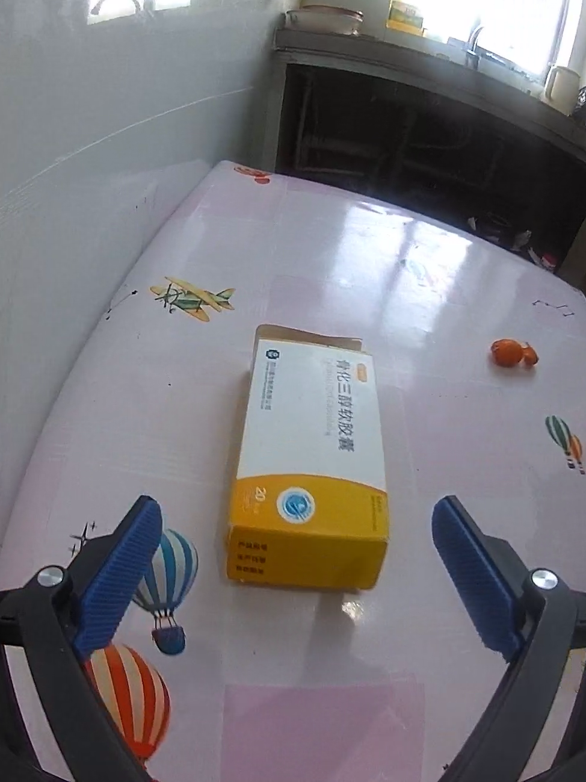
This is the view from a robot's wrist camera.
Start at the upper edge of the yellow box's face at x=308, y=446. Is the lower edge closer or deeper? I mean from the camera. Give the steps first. Normal (right, down, forward): x=0.14, y=-0.63, z=-0.77
Result: closer
